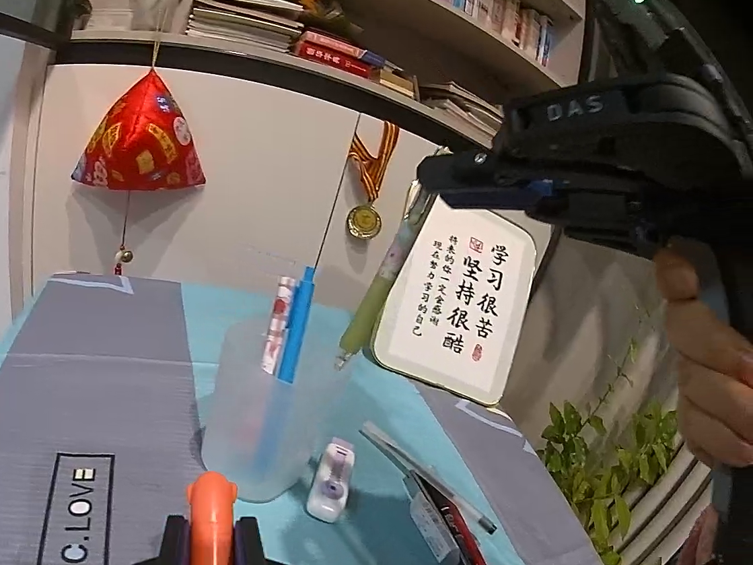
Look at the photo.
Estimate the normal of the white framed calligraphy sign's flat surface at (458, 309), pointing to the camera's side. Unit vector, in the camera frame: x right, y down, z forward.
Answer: x=0.26, y=-0.11, z=-0.96
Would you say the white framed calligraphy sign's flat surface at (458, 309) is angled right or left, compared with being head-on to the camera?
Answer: right
